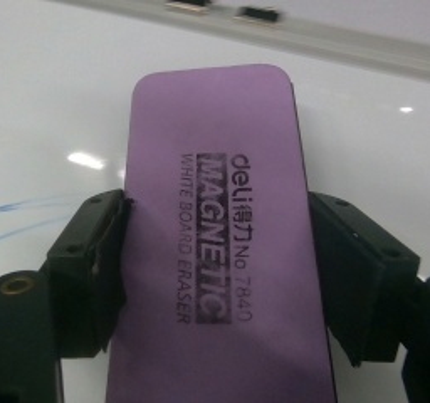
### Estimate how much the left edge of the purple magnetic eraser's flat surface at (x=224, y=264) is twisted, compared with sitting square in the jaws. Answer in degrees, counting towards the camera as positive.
-7

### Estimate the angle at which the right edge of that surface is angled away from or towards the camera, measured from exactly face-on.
0 degrees.

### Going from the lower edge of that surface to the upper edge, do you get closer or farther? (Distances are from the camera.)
Farther.

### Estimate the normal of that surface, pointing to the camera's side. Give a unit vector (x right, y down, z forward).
(-0.03, -0.36, -0.93)

